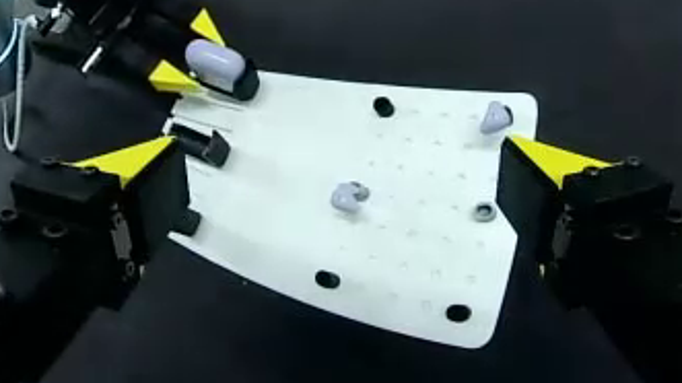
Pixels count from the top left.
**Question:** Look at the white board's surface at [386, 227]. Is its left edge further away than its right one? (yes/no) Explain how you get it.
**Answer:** Normal (right, down, forward): x=-0.39, y=-0.27, z=-0.88
Result: Yes

